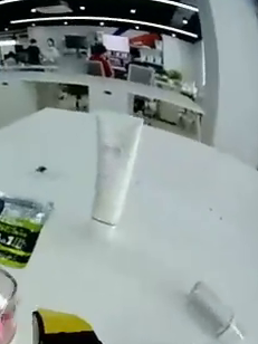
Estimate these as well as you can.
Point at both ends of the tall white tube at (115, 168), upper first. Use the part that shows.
(121, 113) and (104, 223)
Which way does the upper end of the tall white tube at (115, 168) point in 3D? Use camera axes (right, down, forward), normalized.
(0.20, -0.91, -0.37)
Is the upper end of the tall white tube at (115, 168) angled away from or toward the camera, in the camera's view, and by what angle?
23° toward
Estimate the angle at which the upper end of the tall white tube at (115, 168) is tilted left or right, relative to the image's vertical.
8° right
